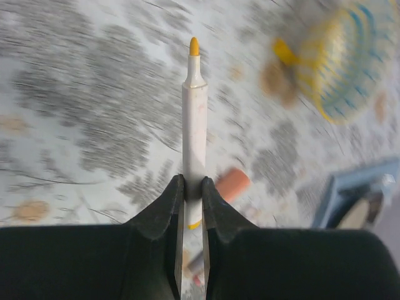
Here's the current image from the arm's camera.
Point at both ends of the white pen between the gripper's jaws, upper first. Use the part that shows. [195, 37] and [193, 229]
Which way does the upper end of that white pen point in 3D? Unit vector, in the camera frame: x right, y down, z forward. [0.02, -0.90, -0.43]
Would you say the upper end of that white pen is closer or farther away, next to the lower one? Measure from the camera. closer
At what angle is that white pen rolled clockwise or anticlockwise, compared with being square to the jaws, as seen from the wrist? 0°
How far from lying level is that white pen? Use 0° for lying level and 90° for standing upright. 1°
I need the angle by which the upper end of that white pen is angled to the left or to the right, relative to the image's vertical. 0°
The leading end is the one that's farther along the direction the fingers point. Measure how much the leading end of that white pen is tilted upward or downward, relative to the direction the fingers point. 66° upward
